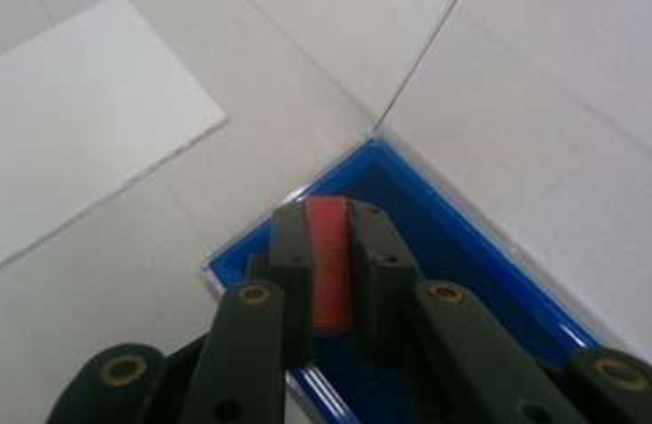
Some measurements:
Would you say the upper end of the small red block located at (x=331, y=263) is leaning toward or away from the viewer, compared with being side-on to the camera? away
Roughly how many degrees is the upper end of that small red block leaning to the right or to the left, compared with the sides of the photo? 4 degrees left
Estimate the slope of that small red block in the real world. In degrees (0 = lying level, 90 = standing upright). 8 degrees
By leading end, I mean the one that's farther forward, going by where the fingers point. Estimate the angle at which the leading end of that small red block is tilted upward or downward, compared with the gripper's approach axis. 43 degrees up
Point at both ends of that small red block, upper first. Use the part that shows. (x=326, y=196) and (x=337, y=334)
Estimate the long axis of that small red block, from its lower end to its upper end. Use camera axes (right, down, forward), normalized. (-0.07, -0.87, 0.48)
